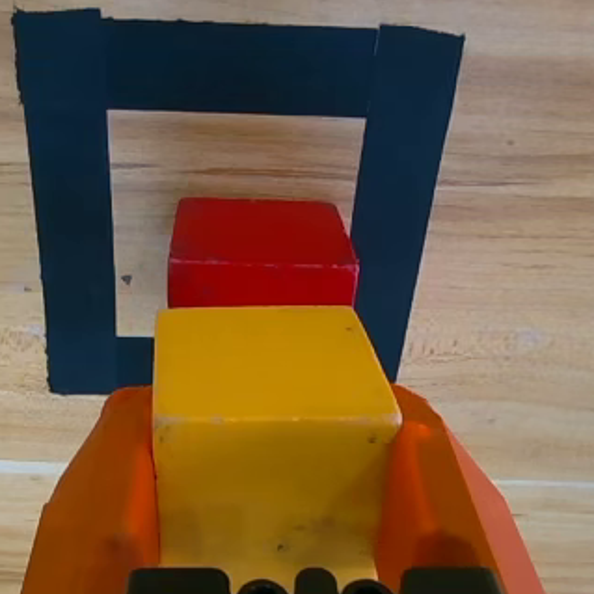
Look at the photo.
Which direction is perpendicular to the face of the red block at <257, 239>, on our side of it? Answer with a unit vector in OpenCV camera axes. [0.08, -0.89, -0.45]
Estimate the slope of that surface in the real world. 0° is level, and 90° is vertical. 90°
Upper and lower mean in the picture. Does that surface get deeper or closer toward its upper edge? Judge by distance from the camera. deeper
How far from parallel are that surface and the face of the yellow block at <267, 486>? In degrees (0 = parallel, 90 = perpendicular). 90°
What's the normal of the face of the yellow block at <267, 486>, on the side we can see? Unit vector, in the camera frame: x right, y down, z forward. [0.10, 0.45, -0.89]
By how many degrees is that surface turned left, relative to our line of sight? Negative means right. -5
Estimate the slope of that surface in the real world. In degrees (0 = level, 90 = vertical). 2°
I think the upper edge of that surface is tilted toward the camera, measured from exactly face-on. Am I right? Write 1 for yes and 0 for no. 1
